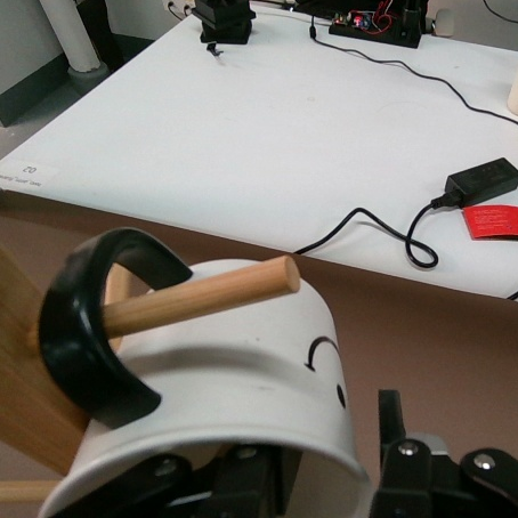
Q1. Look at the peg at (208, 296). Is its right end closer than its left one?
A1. yes

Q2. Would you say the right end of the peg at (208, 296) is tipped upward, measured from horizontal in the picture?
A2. yes

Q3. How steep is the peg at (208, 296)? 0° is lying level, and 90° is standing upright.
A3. 23°

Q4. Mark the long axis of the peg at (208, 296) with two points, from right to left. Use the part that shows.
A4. (299, 271) and (104, 324)

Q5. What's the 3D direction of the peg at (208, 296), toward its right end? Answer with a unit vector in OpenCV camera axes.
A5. (0.87, -0.26, -0.43)

